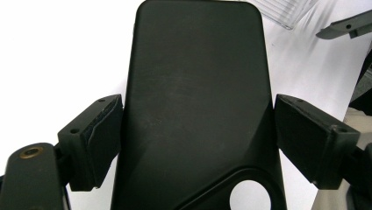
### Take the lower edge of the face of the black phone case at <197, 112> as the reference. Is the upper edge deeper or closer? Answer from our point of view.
deeper

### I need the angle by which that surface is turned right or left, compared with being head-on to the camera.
4° right

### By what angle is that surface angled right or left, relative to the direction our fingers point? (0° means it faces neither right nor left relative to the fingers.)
1° right

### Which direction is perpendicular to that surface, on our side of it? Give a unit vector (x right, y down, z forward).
(0.01, -0.29, -0.96)

